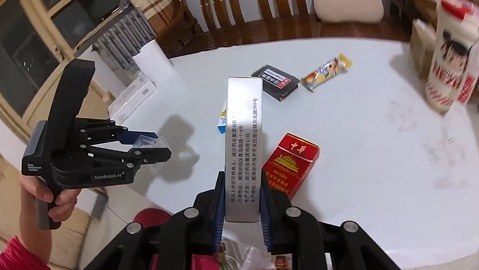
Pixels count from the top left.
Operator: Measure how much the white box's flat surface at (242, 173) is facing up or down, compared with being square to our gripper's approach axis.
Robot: 13° up.
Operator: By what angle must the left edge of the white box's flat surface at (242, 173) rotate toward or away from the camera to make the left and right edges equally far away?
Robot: Turn it 1° toward the camera.
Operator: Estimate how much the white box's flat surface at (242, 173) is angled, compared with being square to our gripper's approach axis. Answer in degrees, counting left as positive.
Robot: 1
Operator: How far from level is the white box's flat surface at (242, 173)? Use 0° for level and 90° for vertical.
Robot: 42°.
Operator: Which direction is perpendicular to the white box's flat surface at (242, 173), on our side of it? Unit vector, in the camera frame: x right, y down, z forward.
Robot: (-0.03, 0.05, -1.00)
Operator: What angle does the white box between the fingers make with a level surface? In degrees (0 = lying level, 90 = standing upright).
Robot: 36°.
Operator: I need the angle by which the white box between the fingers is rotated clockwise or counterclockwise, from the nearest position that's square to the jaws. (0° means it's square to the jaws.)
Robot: 2° clockwise.
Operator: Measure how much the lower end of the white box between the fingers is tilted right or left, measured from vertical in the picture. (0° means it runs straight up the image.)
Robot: 2° left.
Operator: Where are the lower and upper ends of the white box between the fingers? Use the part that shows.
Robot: (242, 222) and (246, 77)
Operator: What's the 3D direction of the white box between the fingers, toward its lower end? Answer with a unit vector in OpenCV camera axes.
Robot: (-0.03, 1.00, 0.07)
